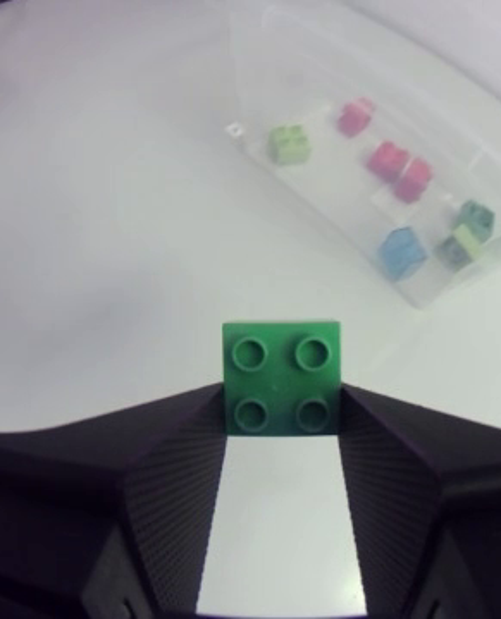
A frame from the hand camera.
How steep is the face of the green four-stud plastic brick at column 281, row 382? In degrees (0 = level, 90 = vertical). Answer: 24 degrees
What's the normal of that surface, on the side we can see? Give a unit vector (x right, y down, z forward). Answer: x=-0.10, y=0.02, z=-0.99
